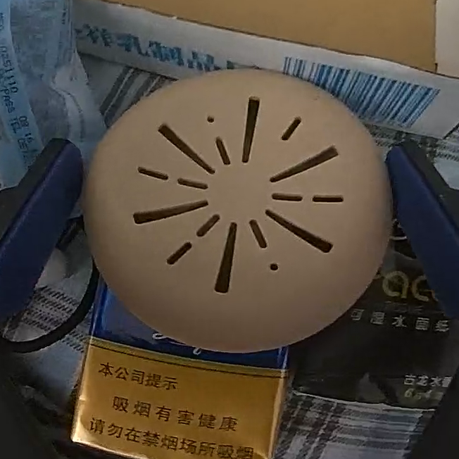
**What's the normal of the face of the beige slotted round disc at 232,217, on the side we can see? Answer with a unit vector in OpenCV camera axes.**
(-0.01, -0.24, -0.97)

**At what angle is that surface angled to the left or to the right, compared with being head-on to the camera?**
0°.

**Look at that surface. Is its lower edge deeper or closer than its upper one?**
Closer.

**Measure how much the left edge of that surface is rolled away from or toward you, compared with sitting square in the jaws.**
Away by 1°.

